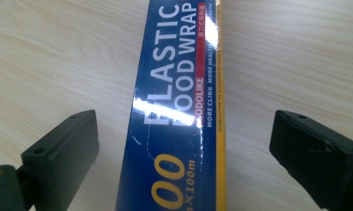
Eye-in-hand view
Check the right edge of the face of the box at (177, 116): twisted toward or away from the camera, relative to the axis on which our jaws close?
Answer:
Toward
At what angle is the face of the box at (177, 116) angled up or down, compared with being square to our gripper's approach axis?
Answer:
39° up
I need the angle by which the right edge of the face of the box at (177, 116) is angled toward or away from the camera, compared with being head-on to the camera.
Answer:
5° toward
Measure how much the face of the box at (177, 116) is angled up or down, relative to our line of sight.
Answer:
18° up
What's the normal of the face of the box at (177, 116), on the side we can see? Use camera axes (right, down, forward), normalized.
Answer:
x=-0.09, y=-0.36, z=-0.93
